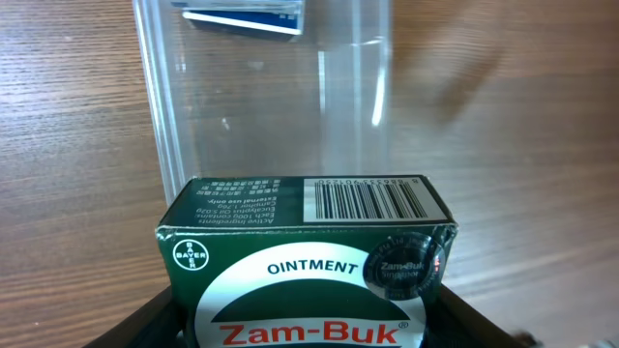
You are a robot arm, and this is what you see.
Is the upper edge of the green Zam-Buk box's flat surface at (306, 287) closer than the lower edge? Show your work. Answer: Normal (right, down, forward): [0.00, 0.40, -0.92]
Result: yep
